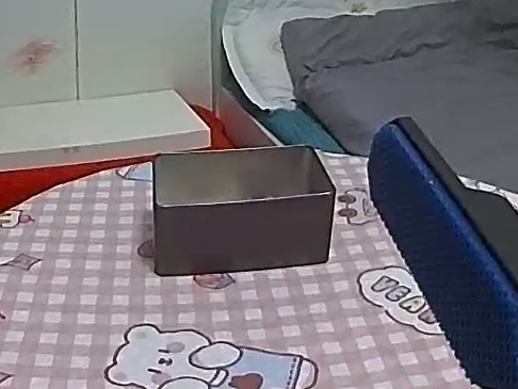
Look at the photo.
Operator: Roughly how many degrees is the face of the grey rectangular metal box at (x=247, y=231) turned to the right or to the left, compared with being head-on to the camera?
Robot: right by 10°
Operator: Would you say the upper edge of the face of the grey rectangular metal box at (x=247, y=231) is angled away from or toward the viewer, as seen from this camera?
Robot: toward
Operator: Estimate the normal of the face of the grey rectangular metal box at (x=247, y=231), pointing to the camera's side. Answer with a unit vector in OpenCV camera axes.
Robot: (0.17, 0.48, -0.86)
